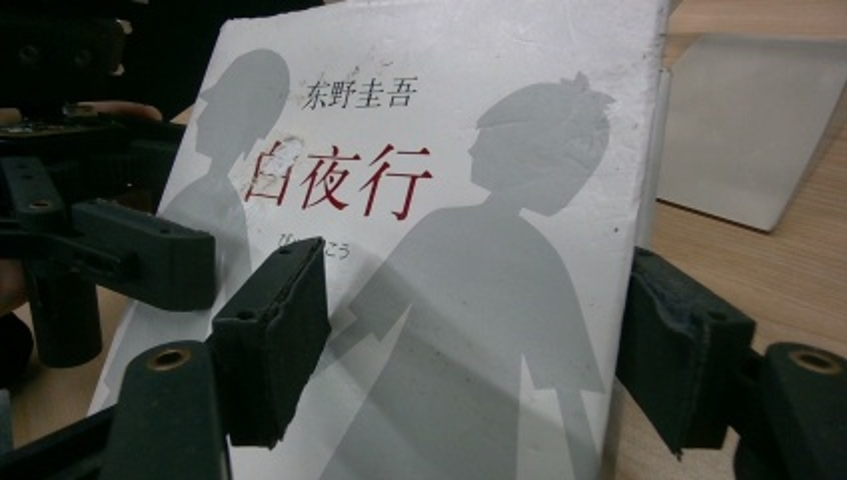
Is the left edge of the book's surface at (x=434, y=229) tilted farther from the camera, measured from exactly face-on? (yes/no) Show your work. Normal (right, down, forward): [-0.41, -0.24, -0.88]
Result: Yes
